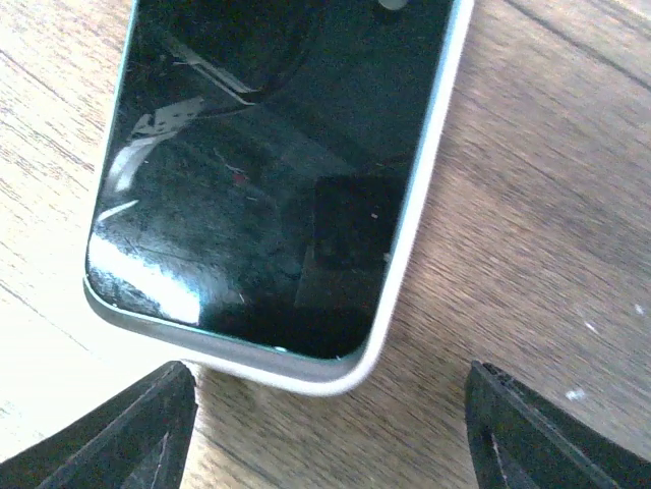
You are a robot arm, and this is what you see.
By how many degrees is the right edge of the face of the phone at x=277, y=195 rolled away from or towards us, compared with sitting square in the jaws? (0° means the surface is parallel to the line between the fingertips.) 3 deg towards
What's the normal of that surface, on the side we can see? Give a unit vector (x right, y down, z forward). (-0.06, -0.05, -1.00)
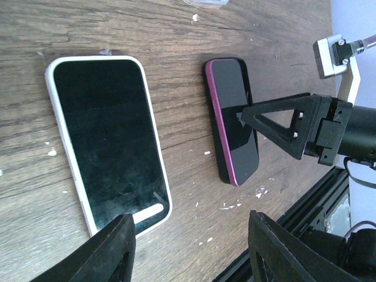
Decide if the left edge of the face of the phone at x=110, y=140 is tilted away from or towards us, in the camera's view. towards
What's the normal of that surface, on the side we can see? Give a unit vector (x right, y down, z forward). (0.65, 0.01, -0.76)
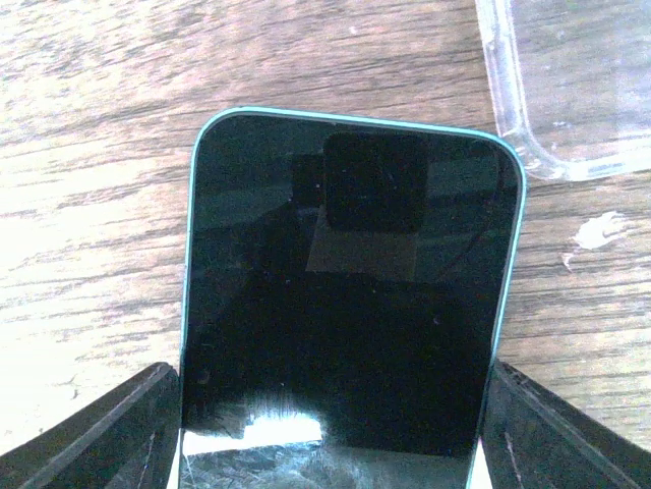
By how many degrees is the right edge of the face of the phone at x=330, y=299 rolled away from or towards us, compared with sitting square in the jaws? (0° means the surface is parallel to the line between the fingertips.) 1 deg towards
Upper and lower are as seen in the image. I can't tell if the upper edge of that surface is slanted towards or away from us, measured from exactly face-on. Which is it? towards
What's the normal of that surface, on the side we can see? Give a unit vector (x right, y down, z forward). (-0.02, 0.15, -0.99)
